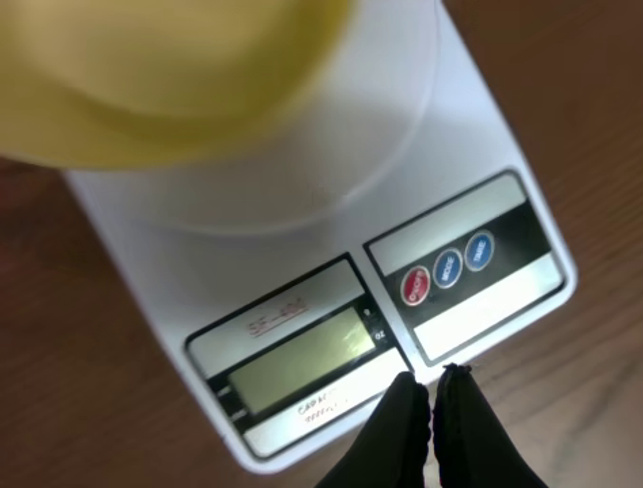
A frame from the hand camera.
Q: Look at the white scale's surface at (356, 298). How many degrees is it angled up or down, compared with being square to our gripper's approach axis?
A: 23° up
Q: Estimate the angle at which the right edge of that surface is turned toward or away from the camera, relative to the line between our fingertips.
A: 11° away from the camera
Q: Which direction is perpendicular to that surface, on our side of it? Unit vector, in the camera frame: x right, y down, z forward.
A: [-0.06, 0.05, -1.00]
